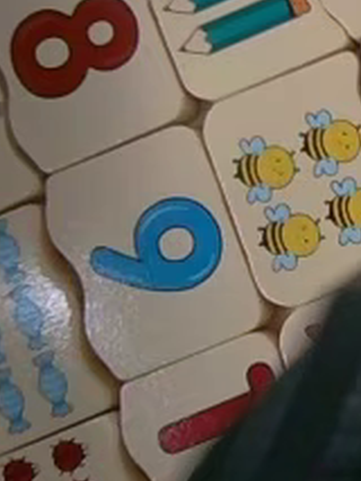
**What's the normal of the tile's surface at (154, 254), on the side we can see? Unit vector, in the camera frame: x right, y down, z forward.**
[-0.44, 0.00, -0.90]

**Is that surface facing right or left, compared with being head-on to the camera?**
left

